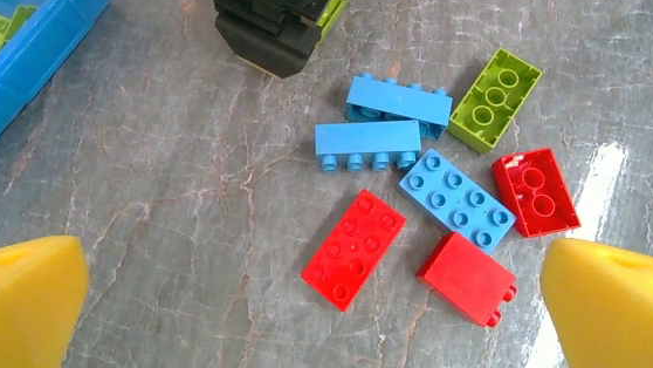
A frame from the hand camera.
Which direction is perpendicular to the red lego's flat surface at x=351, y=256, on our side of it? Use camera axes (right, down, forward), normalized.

(-0.03, -0.18, -0.98)

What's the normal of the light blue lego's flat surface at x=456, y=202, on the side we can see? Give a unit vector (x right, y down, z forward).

(-0.04, -0.18, -0.98)

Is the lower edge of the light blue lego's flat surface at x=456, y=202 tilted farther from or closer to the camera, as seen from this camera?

Closer

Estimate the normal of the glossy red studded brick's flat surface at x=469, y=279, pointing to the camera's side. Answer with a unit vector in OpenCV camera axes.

(-0.03, -0.19, -0.98)

